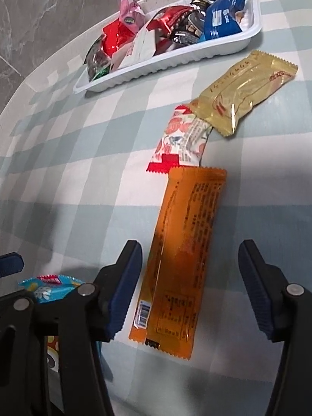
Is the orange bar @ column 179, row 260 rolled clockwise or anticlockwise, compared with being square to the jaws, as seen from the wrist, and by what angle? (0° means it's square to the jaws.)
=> 12 deg clockwise
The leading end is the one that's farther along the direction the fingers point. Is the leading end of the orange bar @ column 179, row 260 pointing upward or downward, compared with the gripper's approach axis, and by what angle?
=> 57 deg upward
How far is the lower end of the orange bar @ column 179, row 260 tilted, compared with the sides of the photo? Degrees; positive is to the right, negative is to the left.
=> -11
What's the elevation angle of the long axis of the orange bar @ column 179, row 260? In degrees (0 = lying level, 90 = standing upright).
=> 4 deg
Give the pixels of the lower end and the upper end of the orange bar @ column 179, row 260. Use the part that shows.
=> column 160, row 354 and column 197, row 163
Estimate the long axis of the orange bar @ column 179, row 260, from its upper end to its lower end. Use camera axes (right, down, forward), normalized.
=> x=-0.22, y=0.96, z=-0.18
